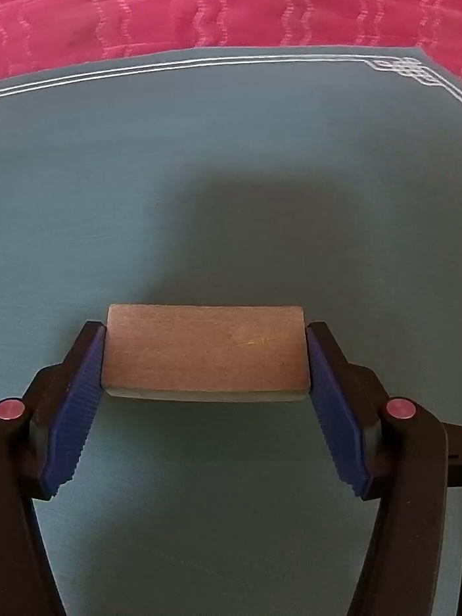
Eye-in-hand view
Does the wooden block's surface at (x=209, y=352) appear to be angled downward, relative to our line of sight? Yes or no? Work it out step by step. Normal (right, down, forward): [0.09, -0.33, -0.94]
Result: No
